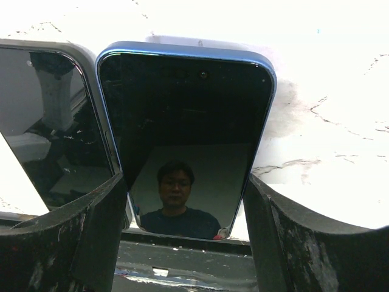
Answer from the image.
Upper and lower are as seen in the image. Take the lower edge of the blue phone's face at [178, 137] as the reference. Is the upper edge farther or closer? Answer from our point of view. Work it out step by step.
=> Normal (right, down, forward): (-0.10, 0.65, -0.76)
Result: Closer.
